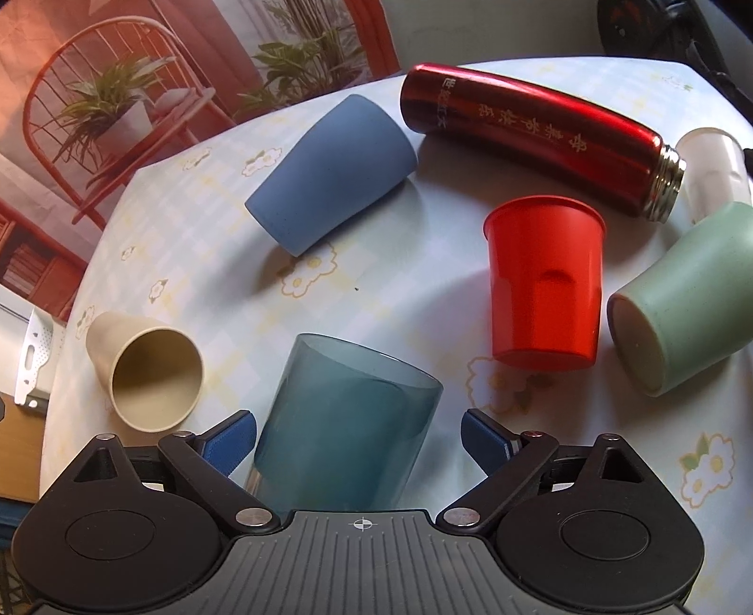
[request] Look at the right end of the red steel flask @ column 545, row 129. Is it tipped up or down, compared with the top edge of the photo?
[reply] down
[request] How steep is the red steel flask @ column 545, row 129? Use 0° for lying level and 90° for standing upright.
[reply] 3°
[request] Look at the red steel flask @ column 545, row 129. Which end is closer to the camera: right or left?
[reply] right
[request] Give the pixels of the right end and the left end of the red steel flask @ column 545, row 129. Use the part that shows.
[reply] column 675, row 201 and column 402, row 84
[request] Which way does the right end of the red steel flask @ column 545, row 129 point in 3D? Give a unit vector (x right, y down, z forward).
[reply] [0.73, 0.52, -0.44]
